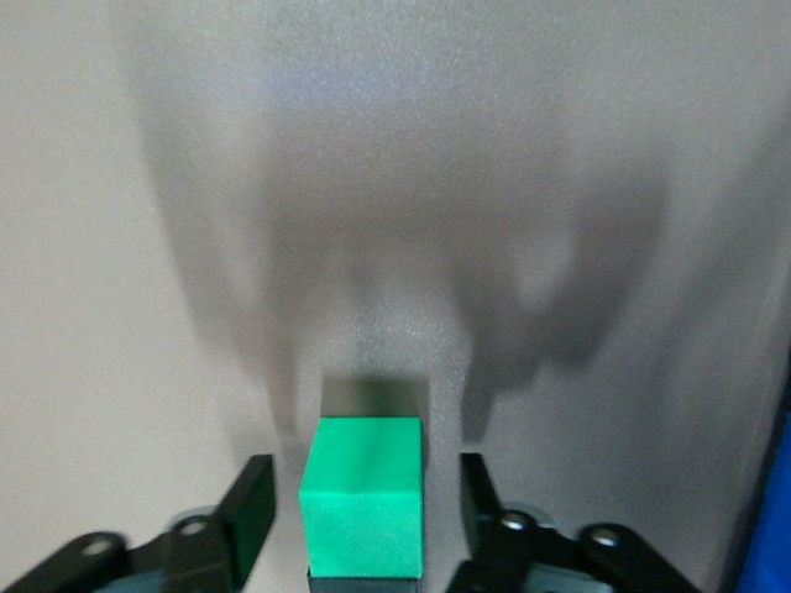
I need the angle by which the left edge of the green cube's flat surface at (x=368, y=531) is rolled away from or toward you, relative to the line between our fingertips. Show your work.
Normal (right, down, forward): (-0.04, 0.33, -0.94)
Line between the fingertips: (1.00, -0.01, 0.00)
Result: away from me by 3°
